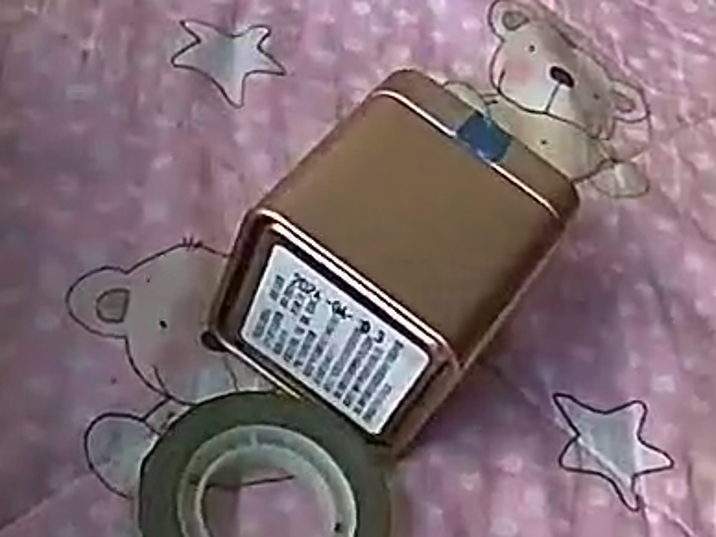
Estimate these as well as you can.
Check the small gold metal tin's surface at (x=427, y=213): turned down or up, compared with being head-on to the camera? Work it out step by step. Normal (right, down, forward): [0.28, -0.50, -0.82]
Result: Up.
